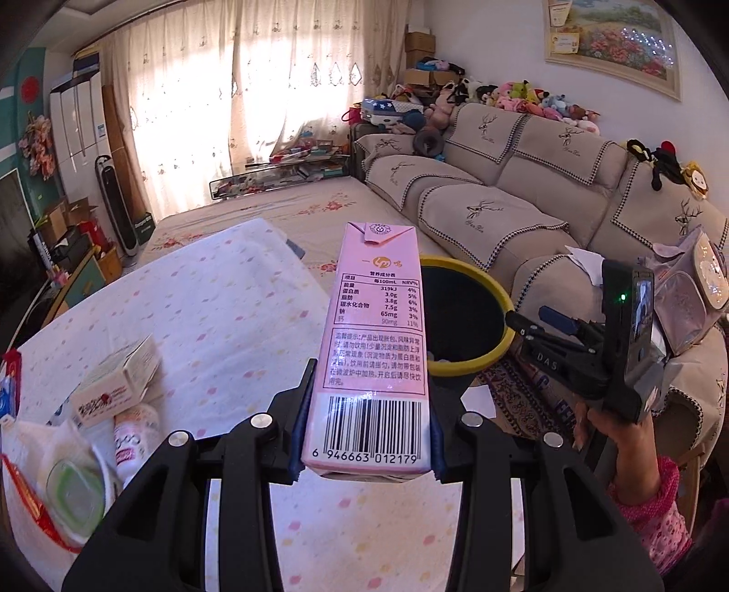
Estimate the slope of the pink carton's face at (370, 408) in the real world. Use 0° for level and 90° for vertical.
6 degrees

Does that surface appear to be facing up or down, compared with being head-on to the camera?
up

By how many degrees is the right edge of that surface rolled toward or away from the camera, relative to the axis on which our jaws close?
toward the camera by 2 degrees

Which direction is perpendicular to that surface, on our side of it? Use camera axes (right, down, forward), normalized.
[-0.01, -0.68, -0.73]

